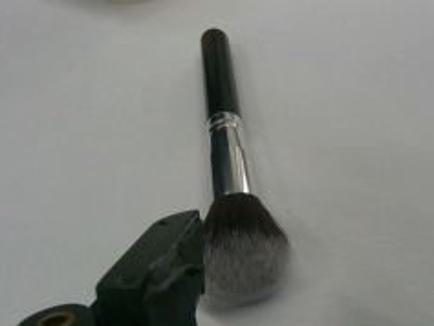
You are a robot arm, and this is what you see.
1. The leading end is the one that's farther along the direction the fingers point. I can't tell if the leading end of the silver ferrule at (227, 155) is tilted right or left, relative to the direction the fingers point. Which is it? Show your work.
Ends: upper (223, 112); lower (232, 197)
Axis, lower to upper (right, down, forward): (-0.05, -0.68, 0.73)
Fingers: (0.18, -0.17, 0.97)
Result: Left.
